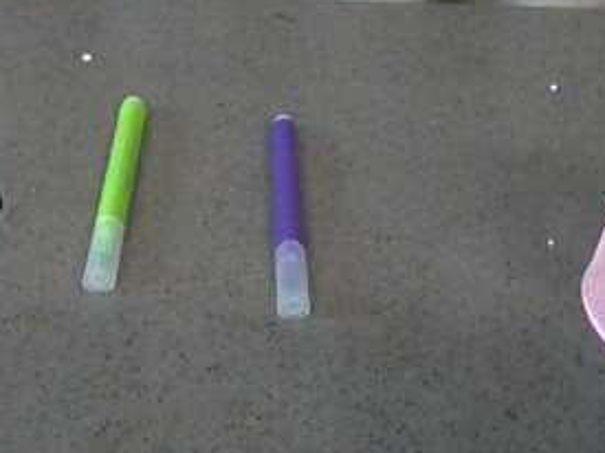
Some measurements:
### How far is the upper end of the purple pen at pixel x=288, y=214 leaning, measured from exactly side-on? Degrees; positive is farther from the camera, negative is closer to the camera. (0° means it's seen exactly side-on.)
45

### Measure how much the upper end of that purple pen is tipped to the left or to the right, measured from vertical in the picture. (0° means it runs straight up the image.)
to the left by 3°

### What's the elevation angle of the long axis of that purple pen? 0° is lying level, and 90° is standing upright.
0°

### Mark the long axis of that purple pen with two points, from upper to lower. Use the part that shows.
x=282, y=115 and x=294, y=318

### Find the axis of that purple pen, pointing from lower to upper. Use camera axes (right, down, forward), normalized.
[-0.05, -0.73, 0.68]

